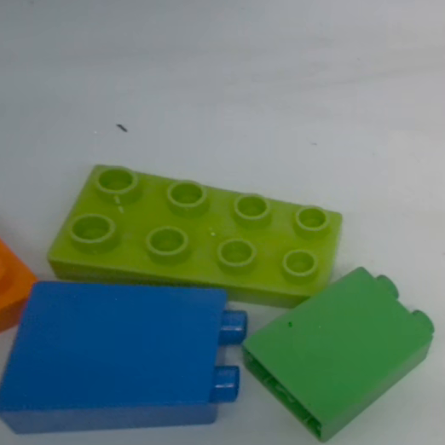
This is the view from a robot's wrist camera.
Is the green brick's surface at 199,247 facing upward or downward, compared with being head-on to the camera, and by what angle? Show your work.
Normal (right, down, forward): x=-0.05, y=-0.59, z=-0.81
Result: Up by 34 deg
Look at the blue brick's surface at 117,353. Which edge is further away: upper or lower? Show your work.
Normal (right, down, forward): x=-0.05, y=-0.54, z=-0.84
Result: Upper
